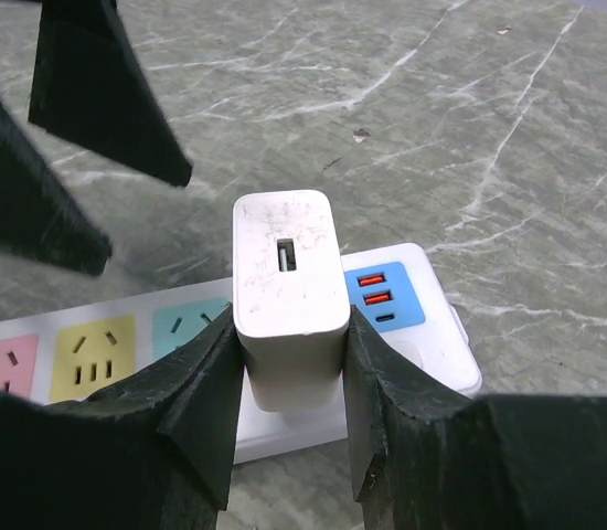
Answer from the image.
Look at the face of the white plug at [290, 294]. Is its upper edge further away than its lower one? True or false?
true
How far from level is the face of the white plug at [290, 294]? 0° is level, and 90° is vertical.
5 degrees
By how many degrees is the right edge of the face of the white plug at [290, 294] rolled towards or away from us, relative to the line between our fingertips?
0 degrees
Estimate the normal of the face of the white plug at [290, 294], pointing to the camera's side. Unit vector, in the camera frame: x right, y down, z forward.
[-0.01, -0.63, -0.78]
